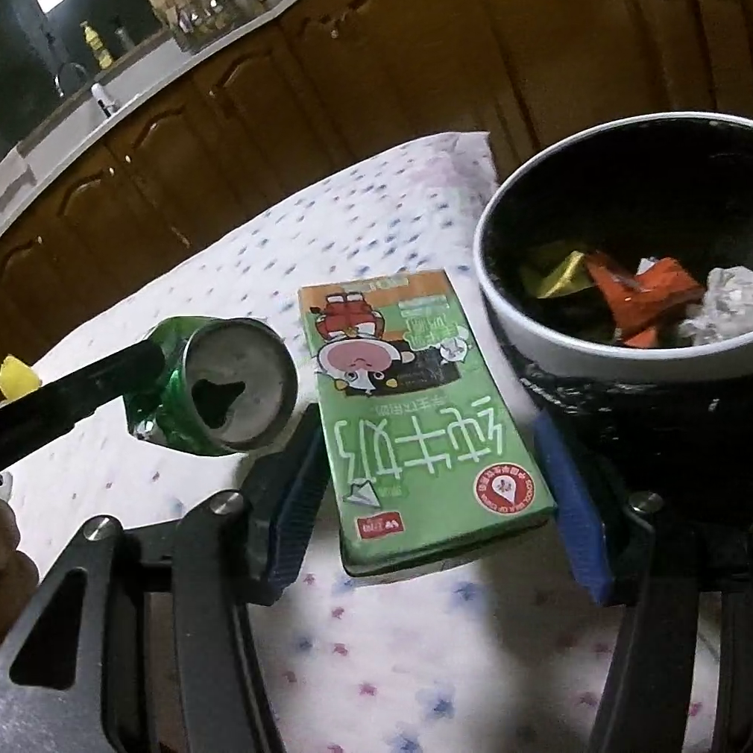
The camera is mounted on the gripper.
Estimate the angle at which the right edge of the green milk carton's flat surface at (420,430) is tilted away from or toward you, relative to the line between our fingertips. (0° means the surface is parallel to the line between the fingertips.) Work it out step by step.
Normal (right, down, forward): x=-0.12, y=-0.60, z=-0.79
Line between the fingertips: x=0.99, y=0.01, z=-0.11
Result: toward me by 2 degrees
